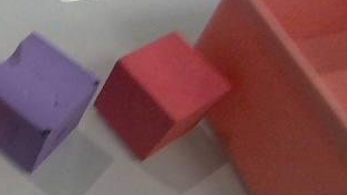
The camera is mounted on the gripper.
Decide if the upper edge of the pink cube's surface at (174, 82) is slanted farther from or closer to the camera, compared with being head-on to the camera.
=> farther from the camera
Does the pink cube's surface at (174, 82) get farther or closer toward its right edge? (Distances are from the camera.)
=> farther
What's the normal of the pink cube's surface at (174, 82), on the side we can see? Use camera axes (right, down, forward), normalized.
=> (0.42, -0.54, -0.73)
